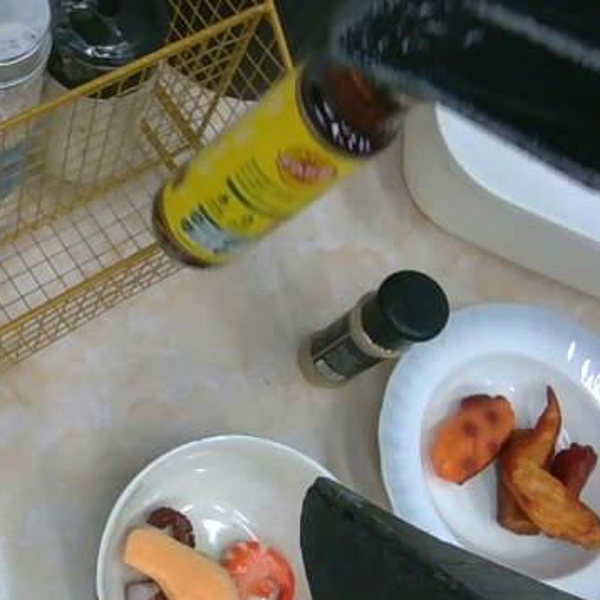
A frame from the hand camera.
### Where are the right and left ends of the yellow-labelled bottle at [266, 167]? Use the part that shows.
[381, 76] and [164, 248]

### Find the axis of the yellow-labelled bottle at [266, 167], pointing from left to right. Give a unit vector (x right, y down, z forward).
x=0.63, y=-0.32, z=-0.71

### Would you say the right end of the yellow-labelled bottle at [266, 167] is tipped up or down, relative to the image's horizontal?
up

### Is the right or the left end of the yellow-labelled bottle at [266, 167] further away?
left

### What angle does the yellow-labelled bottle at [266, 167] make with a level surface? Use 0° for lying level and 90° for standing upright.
76°

